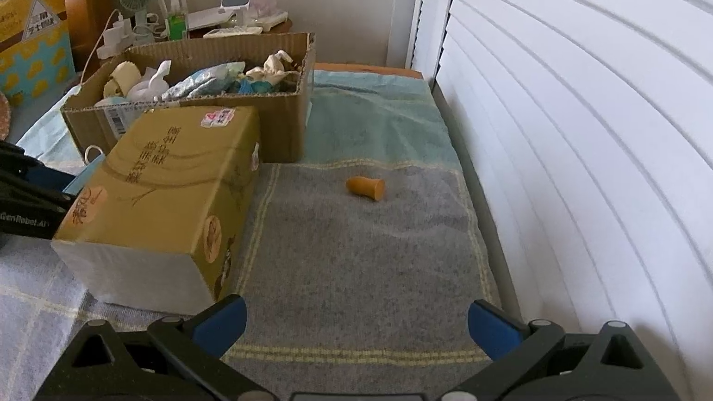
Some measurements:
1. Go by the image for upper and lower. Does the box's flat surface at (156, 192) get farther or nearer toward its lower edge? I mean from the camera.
Nearer
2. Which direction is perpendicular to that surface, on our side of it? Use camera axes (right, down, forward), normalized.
(0.09, -0.71, -0.70)
